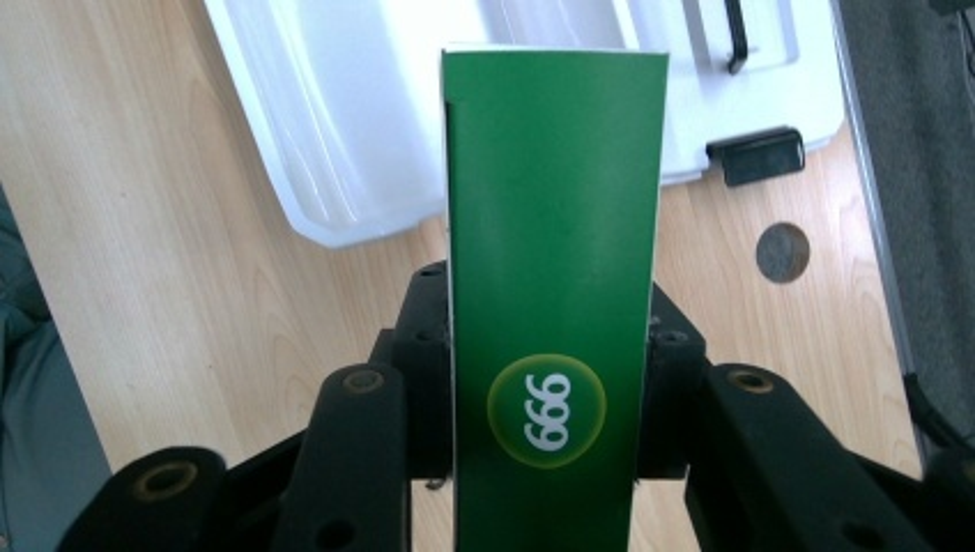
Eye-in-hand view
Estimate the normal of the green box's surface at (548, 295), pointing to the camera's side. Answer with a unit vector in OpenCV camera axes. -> x=0.01, y=0.23, z=-0.97
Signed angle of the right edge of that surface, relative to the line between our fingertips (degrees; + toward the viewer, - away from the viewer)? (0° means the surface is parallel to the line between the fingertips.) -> 0
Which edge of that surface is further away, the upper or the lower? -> lower
